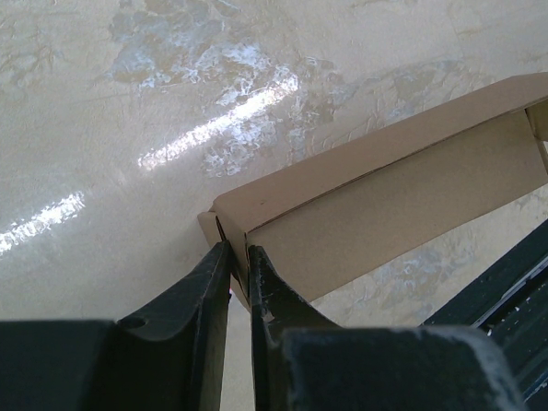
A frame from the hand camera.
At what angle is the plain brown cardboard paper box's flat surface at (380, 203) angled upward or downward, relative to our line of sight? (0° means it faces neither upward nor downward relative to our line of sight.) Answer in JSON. {"direction": "down", "degrees": 8}
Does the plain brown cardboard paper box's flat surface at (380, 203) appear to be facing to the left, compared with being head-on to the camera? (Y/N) N
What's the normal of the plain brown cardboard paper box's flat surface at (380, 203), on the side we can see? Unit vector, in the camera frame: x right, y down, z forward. (0.35, 0.12, -0.93)
